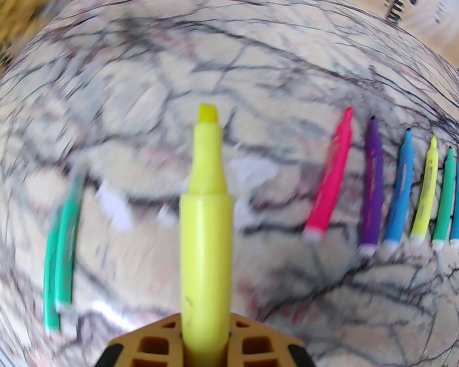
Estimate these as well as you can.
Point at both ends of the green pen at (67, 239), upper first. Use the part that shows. (80, 165) and (63, 312)
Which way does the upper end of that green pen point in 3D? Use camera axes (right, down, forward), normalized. x=0.02, y=-0.94, z=0.34
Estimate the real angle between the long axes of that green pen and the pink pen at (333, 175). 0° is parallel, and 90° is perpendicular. 25 degrees
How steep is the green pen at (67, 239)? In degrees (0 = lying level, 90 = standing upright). 1 degree
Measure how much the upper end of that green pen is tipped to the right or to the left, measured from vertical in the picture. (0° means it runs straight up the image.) to the right by 7 degrees
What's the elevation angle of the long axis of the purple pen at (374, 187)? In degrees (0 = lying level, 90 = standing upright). 2 degrees
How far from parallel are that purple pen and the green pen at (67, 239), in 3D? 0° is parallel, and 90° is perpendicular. 15 degrees
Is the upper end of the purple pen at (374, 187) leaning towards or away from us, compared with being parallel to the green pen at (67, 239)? away from us
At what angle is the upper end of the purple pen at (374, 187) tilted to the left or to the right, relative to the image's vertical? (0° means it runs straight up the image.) to the right by 3 degrees
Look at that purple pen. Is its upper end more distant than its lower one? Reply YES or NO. YES
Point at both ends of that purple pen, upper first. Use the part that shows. (372, 116) and (365, 257)
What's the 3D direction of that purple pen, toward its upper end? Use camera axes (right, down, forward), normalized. x=0.28, y=-0.90, z=0.33
